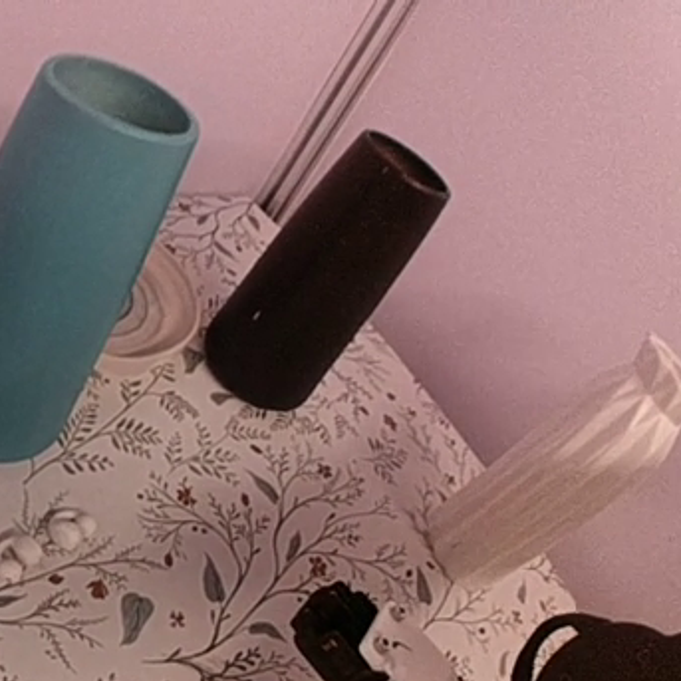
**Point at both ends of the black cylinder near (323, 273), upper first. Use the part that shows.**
(413, 152) and (231, 391)

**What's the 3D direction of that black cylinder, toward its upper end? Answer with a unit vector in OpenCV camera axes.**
[0.60, -0.68, -0.42]

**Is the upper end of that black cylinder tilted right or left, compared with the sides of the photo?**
right

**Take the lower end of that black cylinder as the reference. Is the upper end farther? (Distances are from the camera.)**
no

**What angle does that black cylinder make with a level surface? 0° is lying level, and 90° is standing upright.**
88°

